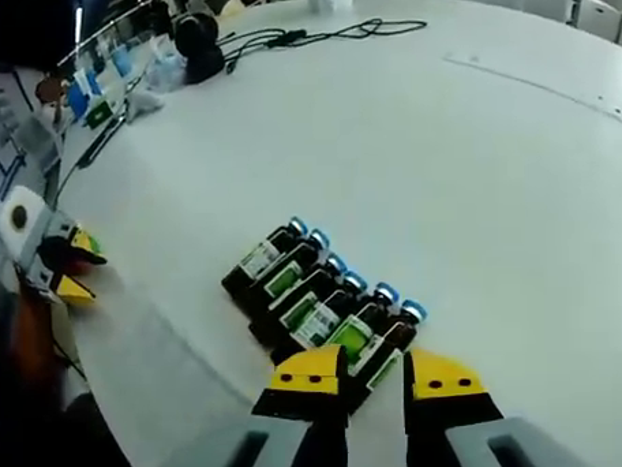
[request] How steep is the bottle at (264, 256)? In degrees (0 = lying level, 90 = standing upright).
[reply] 1°
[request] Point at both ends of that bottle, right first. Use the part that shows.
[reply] (302, 222) and (226, 291)
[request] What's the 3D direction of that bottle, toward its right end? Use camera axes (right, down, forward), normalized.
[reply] (0.73, -0.65, 0.23)
